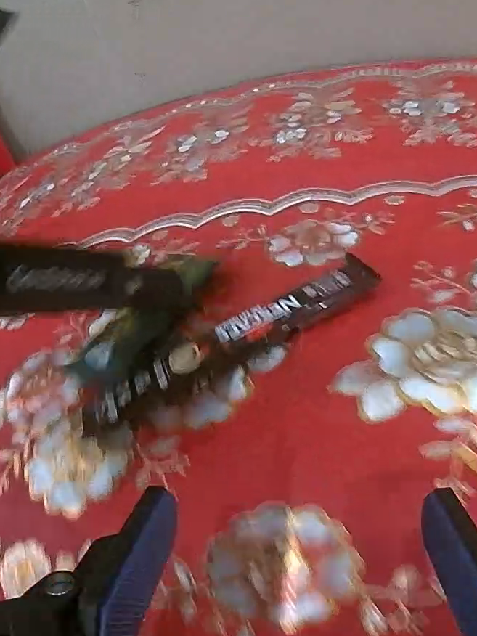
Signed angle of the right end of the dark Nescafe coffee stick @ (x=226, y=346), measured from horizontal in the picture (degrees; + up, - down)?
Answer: 28
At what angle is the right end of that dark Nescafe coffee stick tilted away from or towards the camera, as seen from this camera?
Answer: 0°
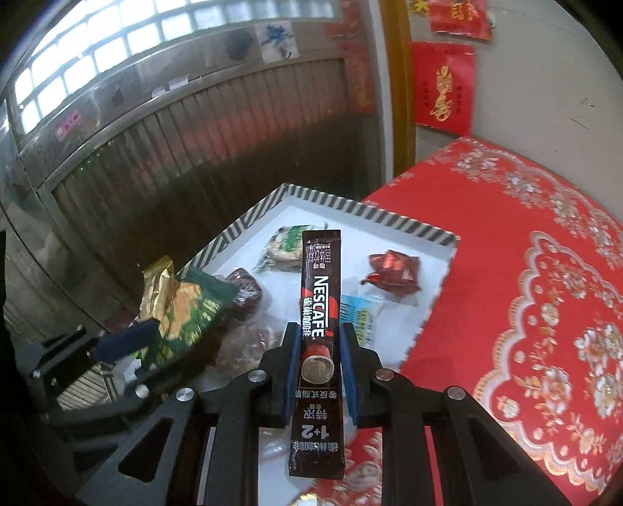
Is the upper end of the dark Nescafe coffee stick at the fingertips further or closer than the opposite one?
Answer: further
